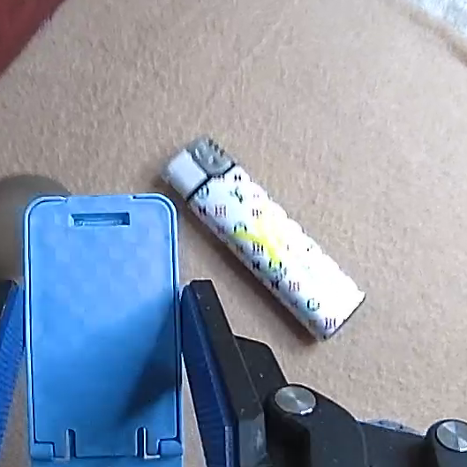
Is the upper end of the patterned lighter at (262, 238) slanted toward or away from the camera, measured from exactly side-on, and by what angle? 4° away
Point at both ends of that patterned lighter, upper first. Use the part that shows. (178, 152) and (344, 325)
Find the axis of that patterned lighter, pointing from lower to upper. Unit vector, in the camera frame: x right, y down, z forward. [-0.69, -0.71, 0.12]
